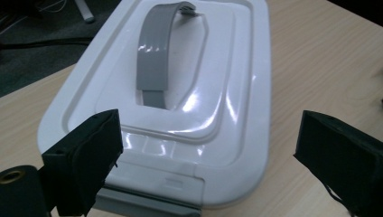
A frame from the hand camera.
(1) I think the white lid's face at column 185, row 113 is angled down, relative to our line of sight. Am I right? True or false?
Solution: false
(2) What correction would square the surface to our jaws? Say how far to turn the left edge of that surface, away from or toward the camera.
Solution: turn it toward the camera by 2°
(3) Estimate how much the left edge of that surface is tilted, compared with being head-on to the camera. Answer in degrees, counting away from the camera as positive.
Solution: 4
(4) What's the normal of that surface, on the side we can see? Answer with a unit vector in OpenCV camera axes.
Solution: (-0.03, -0.48, -0.87)
